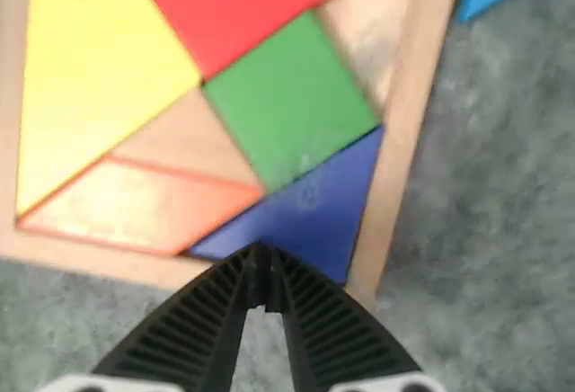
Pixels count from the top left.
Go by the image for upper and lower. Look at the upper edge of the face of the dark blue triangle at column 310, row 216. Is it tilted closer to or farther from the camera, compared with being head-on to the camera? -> Closer.
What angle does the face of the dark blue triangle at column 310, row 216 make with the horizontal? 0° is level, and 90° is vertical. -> 5 degrees.
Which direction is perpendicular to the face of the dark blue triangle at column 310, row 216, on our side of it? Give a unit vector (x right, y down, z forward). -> x=-0.05, y=0.23, z=-0.97
